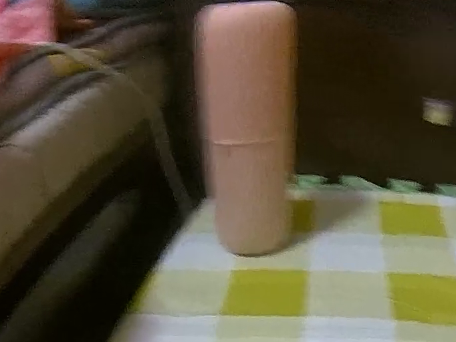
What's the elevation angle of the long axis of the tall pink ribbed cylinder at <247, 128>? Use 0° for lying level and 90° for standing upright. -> 88 degrees
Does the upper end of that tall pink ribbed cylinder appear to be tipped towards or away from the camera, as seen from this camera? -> towards the camera
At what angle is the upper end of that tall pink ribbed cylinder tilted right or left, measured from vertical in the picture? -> 0 degrees
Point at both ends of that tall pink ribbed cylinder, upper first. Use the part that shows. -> <250, 2> and <250, 256>
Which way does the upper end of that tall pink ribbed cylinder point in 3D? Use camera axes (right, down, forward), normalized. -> x=-0.06, y=-0.94, z=-0.35
